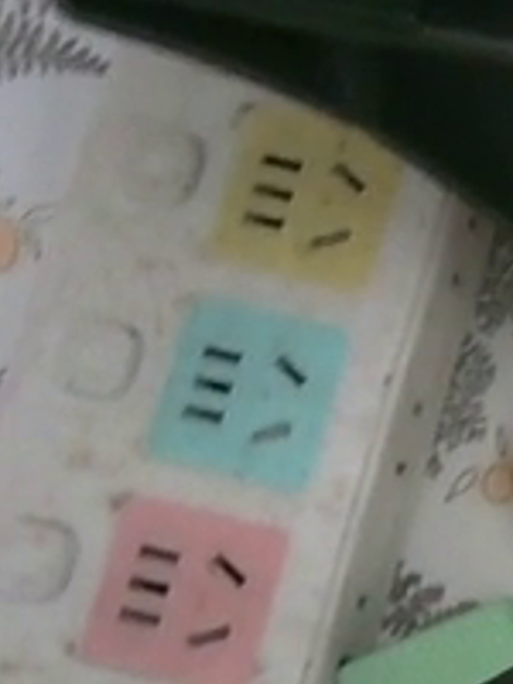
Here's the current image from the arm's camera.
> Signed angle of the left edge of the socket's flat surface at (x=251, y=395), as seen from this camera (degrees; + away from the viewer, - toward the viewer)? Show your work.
Normal (right, down, forward): [-0.40, -0.24, -0.89]
Result: 24
